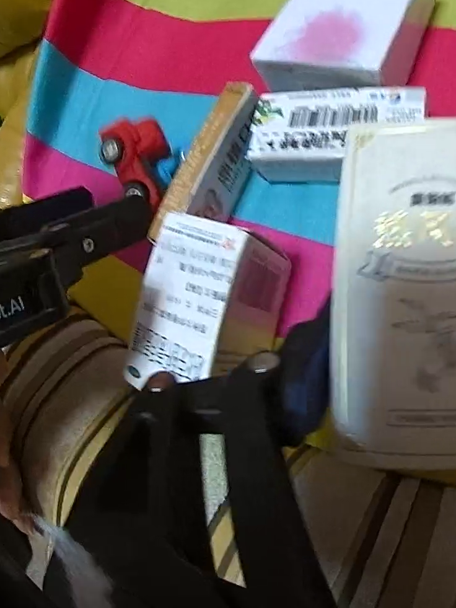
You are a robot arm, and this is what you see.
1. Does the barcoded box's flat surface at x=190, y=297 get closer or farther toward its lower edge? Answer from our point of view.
closer
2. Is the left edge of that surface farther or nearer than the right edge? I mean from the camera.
farther
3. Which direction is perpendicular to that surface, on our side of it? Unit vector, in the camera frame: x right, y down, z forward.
x=-0.54, y=-0.17, z=-0.82
